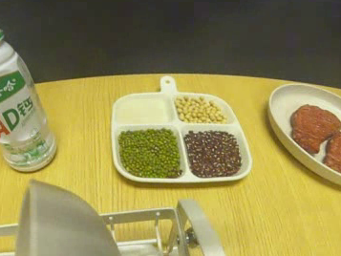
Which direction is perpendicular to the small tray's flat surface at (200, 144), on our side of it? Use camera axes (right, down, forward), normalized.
(0.10, -0.72, -0.69)

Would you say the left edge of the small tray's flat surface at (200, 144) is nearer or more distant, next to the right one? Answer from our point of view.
nearer

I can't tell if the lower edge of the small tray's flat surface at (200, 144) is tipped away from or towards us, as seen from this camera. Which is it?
towards us

